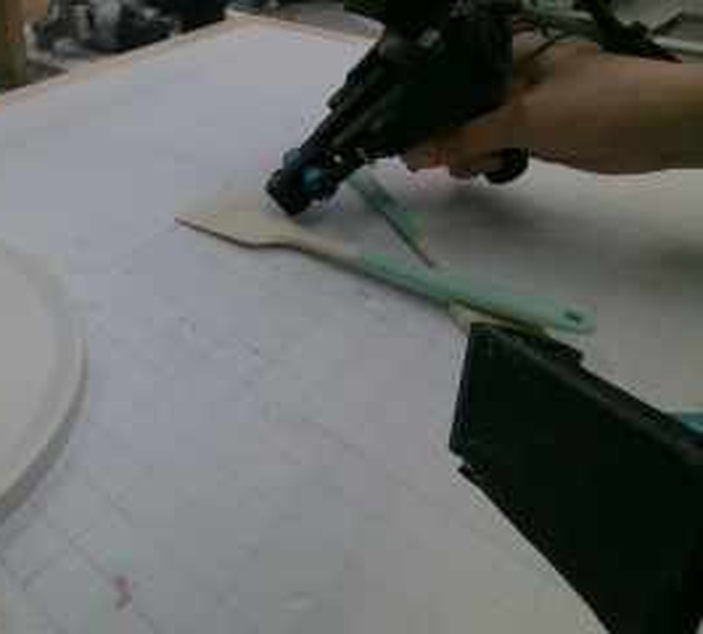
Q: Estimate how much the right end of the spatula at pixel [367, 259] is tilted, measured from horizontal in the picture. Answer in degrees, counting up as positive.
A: -17
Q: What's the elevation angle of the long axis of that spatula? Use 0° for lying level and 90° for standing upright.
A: 6 deg.
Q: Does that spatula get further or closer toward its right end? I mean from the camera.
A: Closer.
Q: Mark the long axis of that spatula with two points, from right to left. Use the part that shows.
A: [592, 330] and [184, 201]
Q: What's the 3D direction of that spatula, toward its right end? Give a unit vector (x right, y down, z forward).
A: x=0.89, y=0.36, z=-0.29
